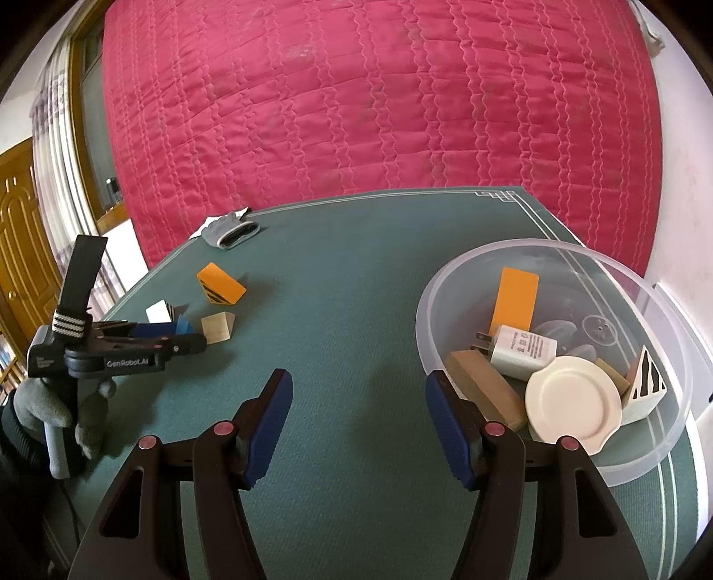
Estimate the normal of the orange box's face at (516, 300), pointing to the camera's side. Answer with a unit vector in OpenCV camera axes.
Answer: x=-0.47, y=-0.21, z=-0.86
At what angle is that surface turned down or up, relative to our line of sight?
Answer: 10° up
